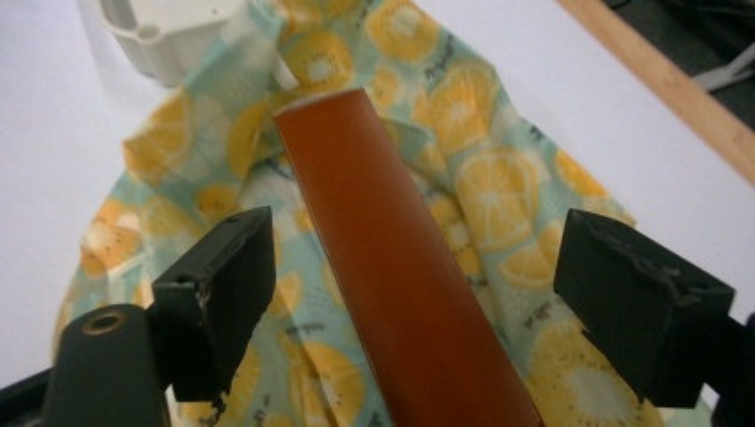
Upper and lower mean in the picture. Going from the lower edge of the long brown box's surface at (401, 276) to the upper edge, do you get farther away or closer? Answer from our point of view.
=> Farther away
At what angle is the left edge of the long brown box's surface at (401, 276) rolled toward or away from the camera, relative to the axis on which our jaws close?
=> Toward the camera by 3°
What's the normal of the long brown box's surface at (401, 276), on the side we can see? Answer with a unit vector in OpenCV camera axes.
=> x=0.05, y=-0.44, z=-0.90
